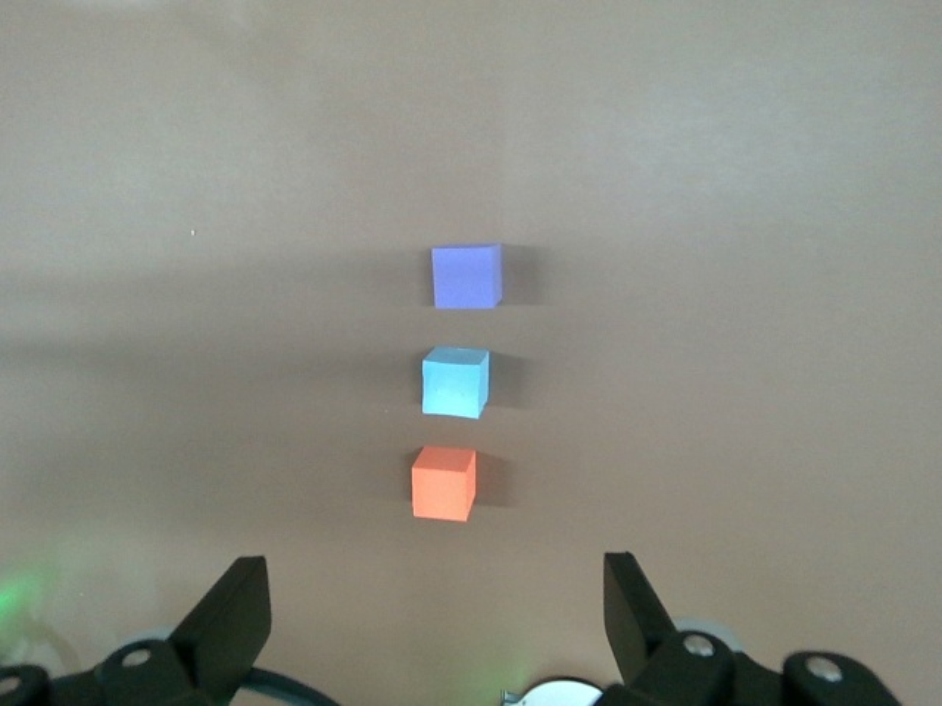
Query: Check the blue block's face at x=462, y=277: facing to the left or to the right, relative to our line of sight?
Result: left
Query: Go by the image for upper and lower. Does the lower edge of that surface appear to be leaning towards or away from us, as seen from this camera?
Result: away
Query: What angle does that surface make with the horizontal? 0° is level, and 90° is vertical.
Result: 5 degrees
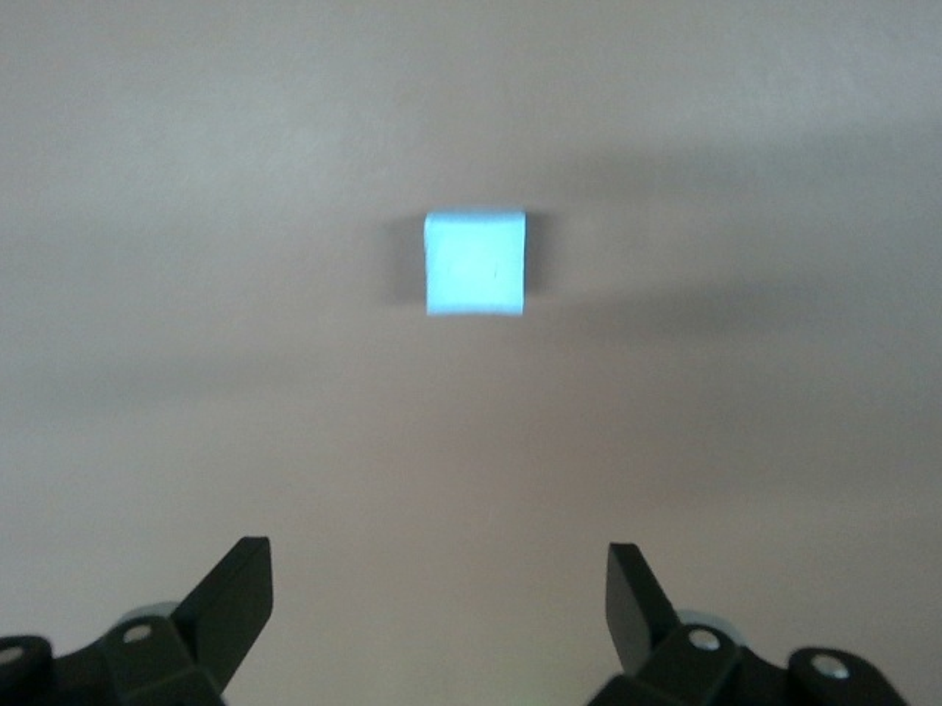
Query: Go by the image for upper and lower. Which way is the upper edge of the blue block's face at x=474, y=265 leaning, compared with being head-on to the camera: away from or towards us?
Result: towards
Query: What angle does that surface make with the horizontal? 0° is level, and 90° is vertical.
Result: 3 degrees
